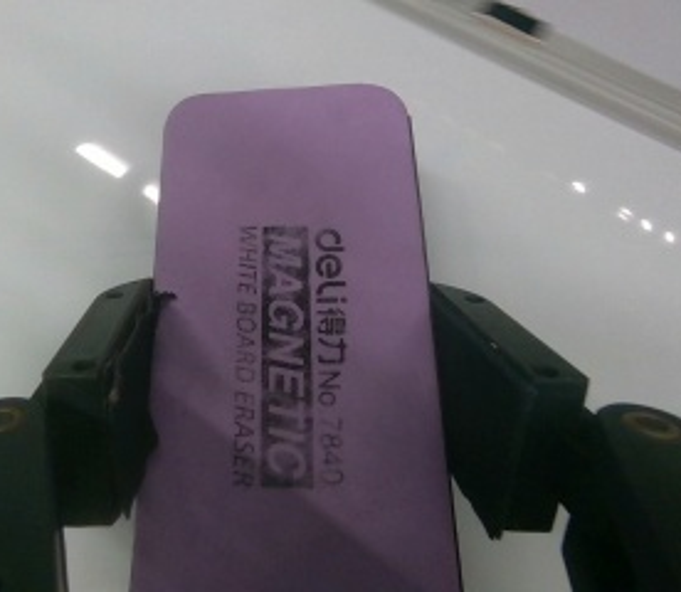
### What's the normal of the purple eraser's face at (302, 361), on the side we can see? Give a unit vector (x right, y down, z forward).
(0.08, -0.30, -0.95)

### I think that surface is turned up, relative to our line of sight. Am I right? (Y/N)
Y

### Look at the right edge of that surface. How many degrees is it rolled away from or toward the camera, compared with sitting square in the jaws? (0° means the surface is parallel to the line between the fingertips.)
7° toward

